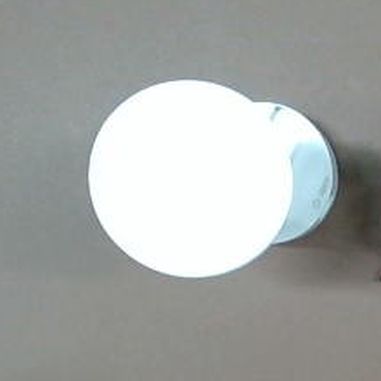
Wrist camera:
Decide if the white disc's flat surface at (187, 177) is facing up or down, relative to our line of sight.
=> up
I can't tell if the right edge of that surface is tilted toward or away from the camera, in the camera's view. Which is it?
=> toward
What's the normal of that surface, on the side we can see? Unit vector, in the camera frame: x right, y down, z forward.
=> x=-0.15, y=-0.23, z=-0.96
